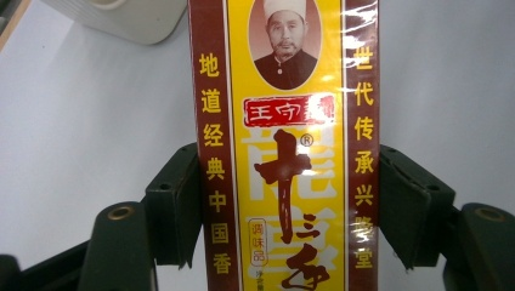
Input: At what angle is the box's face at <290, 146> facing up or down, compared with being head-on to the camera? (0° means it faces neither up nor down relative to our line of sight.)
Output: 5° down.
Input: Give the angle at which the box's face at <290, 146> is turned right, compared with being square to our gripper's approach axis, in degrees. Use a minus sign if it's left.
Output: 0
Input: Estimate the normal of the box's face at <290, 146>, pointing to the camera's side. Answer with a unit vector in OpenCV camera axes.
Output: x=0.00, y=0.09, z=-1.00
